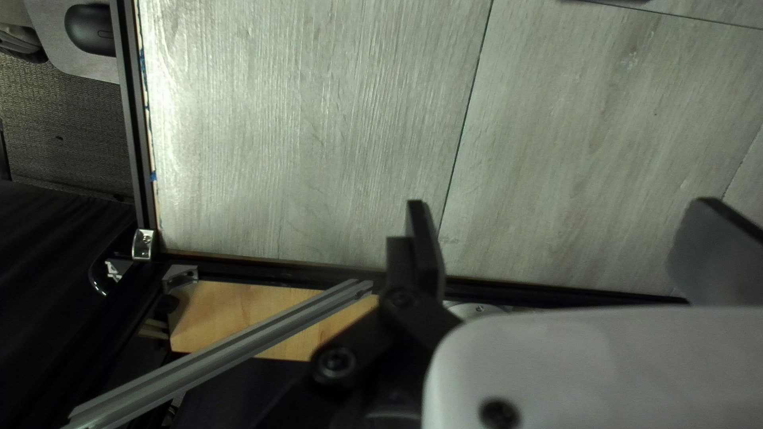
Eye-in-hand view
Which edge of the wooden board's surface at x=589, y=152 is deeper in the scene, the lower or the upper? the lower edge
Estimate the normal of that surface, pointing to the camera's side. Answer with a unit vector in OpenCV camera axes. (0.04, 0.46, -0.89)
